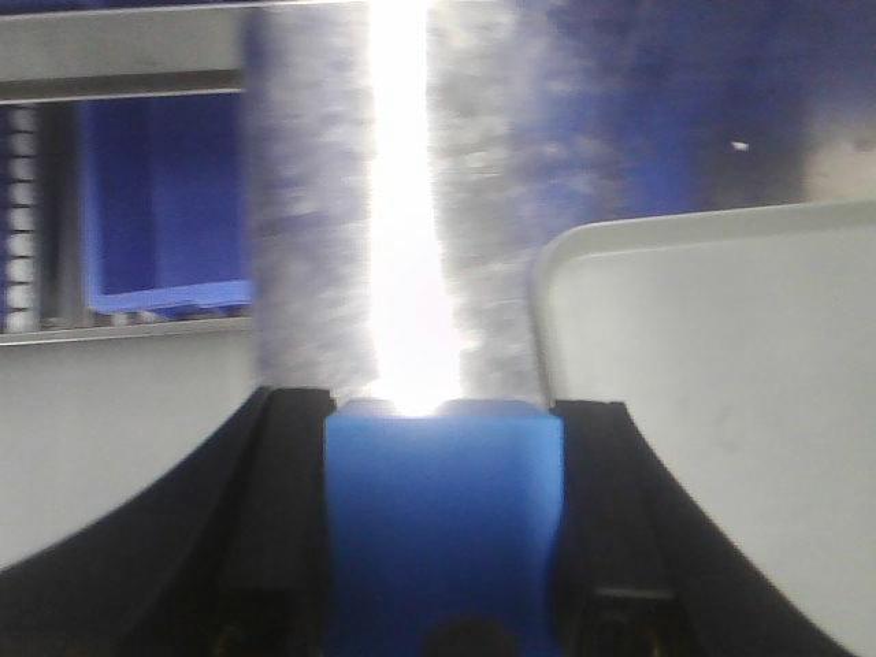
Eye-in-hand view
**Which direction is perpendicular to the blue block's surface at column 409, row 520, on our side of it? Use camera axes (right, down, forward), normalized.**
(0.01, -0.11, -0.99)

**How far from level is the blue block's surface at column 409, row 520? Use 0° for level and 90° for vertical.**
11 degrees

